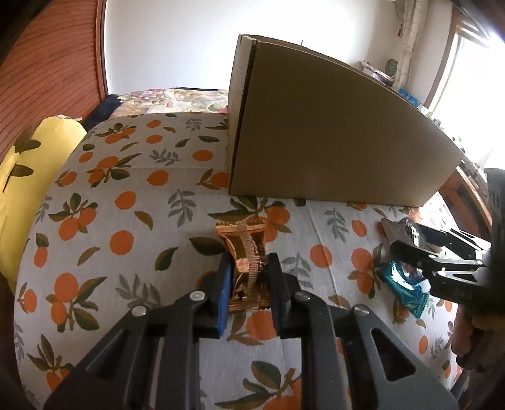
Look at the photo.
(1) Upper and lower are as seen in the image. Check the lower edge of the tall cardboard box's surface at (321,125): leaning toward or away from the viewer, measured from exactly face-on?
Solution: Away from the viewer
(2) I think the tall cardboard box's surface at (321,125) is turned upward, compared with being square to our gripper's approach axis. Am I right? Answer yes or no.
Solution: No
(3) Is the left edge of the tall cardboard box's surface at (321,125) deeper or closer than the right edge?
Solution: Closer
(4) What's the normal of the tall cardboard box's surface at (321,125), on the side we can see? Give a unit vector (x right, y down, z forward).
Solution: [0.08, 0.82, -0.57]
